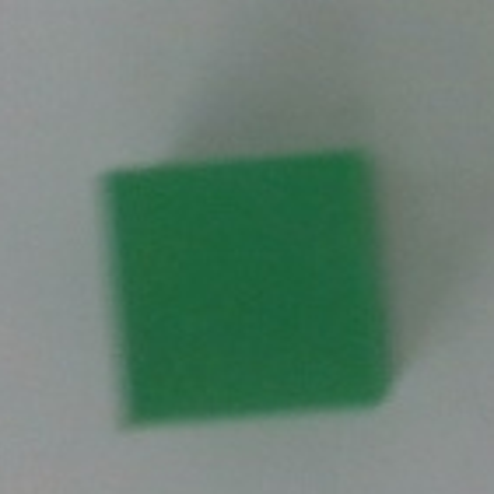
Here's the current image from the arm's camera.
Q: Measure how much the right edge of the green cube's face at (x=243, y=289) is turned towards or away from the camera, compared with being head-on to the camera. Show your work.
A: Normal (right, down, forward): x=-0.10, y=-0.02, z=-0.99
Result: 6 degrees towards
